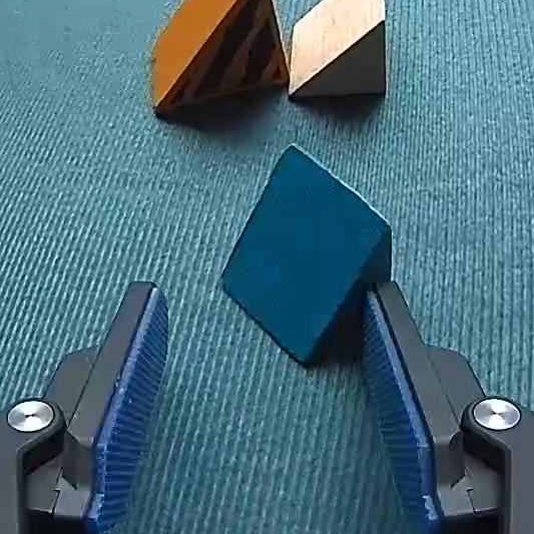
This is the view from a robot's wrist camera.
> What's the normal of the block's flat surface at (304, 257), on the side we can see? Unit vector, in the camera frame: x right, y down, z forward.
(-0.65, 0.10, -0.76)
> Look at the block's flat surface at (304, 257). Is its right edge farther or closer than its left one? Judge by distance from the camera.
Closer
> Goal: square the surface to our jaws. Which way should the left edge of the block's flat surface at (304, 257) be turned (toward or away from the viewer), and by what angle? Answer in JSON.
{"turn": "toward", "degrees": 40}
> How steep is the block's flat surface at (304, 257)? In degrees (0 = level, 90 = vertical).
42 degrees
